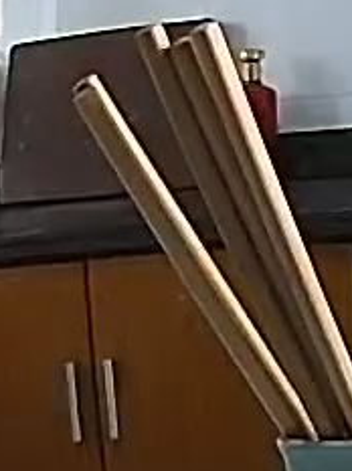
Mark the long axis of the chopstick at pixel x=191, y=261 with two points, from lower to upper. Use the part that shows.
x=307, y=440 and x=82, y=80
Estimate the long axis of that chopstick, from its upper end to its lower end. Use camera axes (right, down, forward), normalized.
x=0.54, y=0.83, z=0.17
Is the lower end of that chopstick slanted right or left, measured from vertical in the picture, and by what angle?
32 deg right.
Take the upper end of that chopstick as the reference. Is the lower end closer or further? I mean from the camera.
Further.
